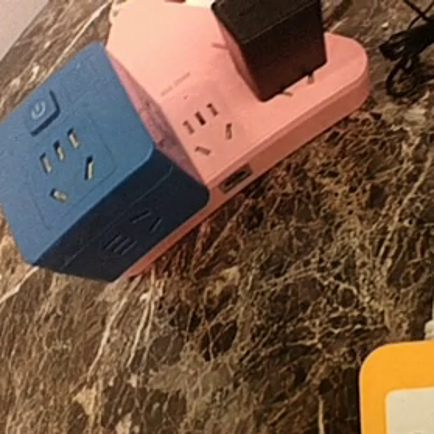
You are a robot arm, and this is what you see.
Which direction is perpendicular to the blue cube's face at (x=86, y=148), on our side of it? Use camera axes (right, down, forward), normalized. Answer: (-0.31, -0.23, -0.92)
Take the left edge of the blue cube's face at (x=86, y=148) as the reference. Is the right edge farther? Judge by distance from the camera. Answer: nope
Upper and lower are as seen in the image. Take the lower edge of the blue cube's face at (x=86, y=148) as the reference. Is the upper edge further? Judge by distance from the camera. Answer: yep
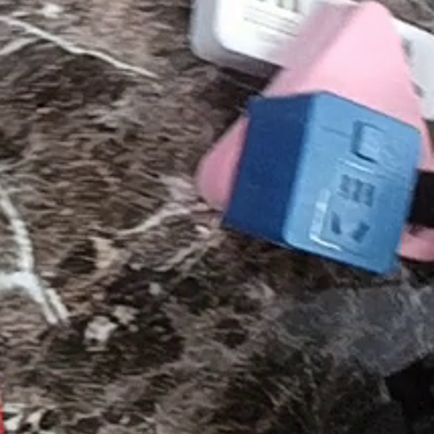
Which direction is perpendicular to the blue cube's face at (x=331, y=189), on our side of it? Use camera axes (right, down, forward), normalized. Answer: (0.38, 0.10, -0.92)
